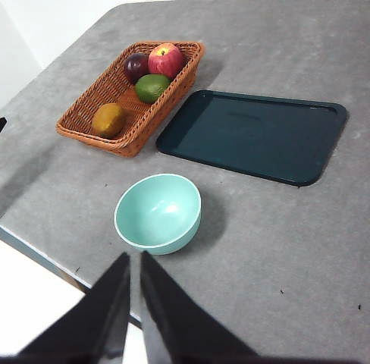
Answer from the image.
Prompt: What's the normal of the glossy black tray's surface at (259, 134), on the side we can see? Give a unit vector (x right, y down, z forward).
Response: (-0.25, -0.62, -0.74)

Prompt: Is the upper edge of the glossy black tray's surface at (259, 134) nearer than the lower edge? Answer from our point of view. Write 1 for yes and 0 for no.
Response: 0

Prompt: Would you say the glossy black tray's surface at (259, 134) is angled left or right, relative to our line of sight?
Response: Left.

